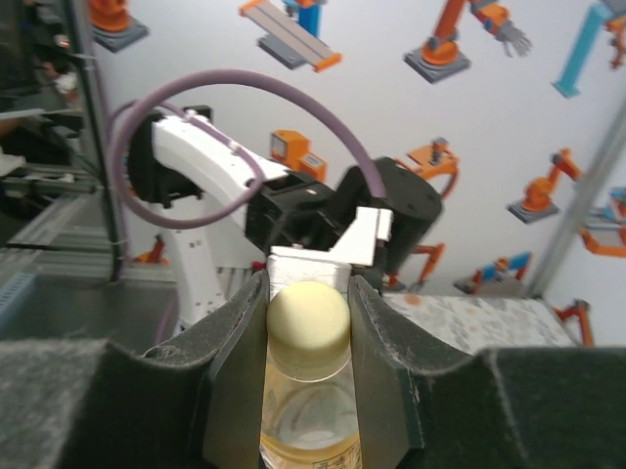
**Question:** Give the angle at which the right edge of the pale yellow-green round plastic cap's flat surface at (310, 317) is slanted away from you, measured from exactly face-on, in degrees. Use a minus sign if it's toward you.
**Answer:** -1

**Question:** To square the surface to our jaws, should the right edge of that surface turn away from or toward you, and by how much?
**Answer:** turn it away from me by 1°

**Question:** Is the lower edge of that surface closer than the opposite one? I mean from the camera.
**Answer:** yes

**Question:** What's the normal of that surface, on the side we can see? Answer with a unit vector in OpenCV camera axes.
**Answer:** [-0.02, -0.61, -0.79]

